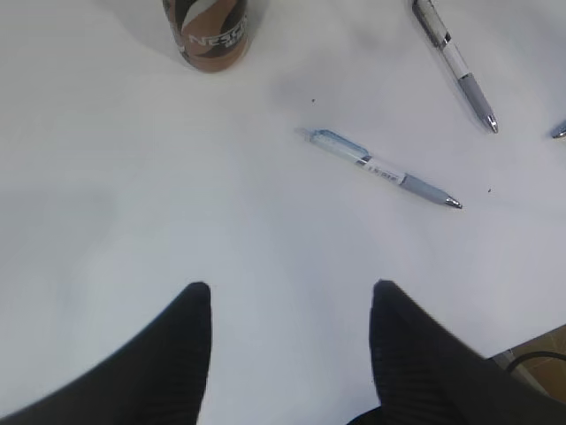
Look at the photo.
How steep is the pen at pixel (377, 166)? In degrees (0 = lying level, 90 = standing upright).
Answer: 1 deg
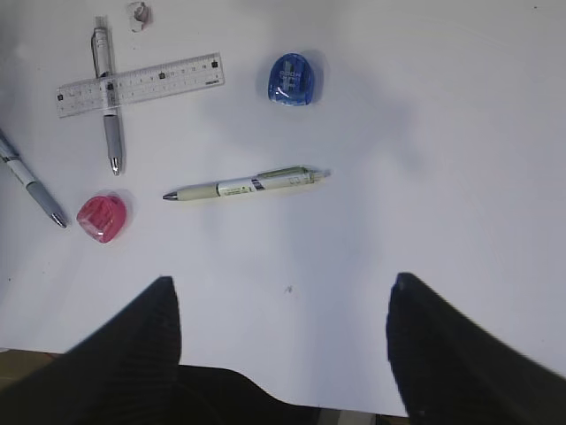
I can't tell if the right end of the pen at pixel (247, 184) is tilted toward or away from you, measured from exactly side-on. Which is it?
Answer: toward
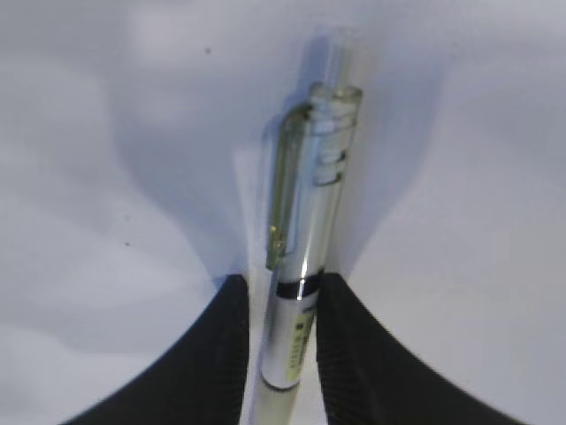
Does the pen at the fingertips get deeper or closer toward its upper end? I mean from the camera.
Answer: closer
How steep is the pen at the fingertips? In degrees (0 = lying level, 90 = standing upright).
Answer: 5 deg
